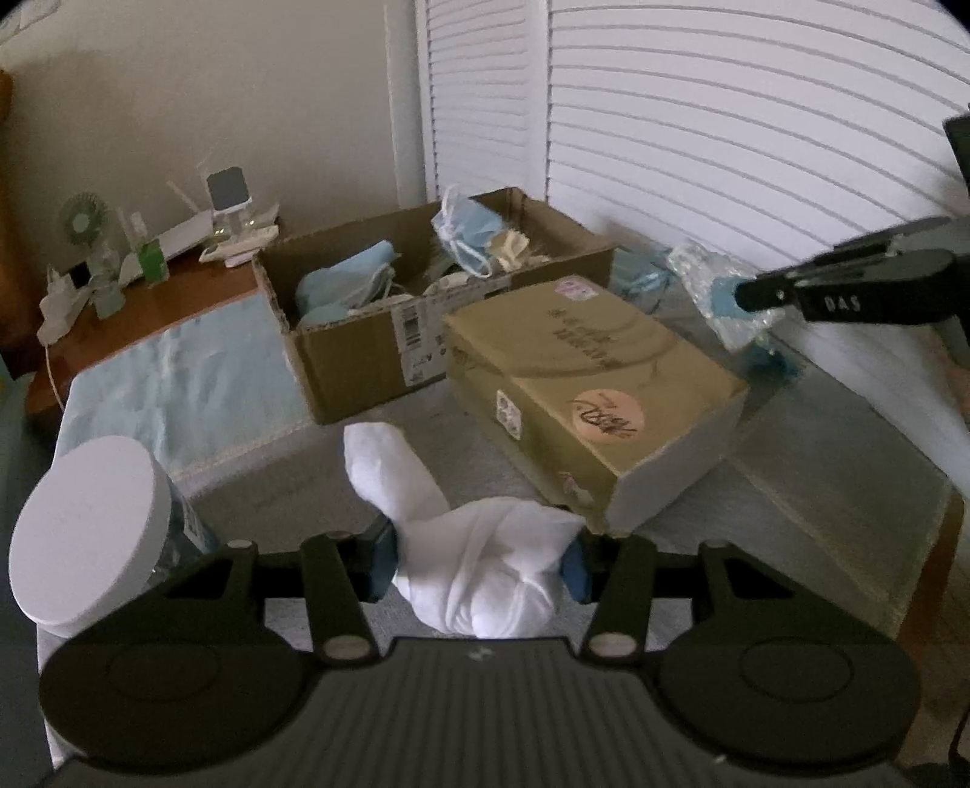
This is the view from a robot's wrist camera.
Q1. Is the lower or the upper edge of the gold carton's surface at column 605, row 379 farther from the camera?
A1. Upper.

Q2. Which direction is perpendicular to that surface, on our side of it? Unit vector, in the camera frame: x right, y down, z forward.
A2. x=-0.03, y=-0.74, z=-0.67

